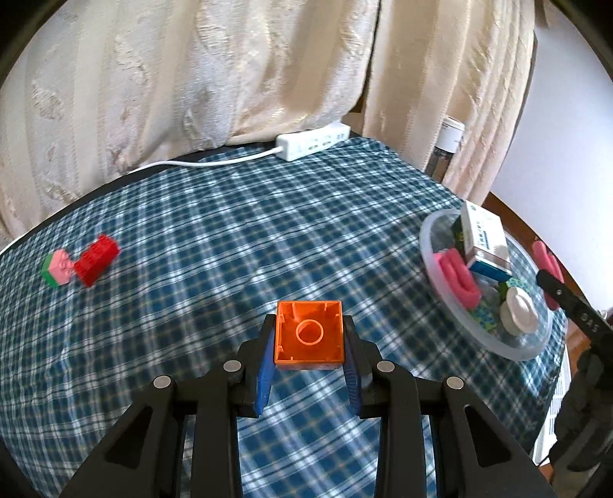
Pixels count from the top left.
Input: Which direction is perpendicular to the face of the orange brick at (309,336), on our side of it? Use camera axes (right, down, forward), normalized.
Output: [0.00, -0.56, -0.83]
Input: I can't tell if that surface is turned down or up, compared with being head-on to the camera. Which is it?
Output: Up.
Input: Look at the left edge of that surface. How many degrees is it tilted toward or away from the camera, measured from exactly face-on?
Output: 0 degrees.
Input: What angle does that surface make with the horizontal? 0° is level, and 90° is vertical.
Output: 11 degrees.
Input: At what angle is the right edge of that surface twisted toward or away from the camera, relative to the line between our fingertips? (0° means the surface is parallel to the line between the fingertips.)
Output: 1 degree toward.
